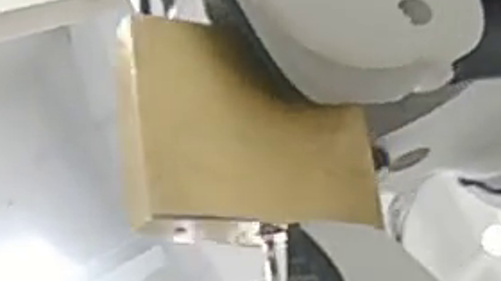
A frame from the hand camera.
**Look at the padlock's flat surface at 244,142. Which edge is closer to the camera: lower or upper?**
the lower edge

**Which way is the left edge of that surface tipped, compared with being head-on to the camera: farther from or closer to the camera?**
closer to the camera

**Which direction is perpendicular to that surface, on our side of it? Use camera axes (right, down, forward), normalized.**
[0.32, -0.42, -0.85]

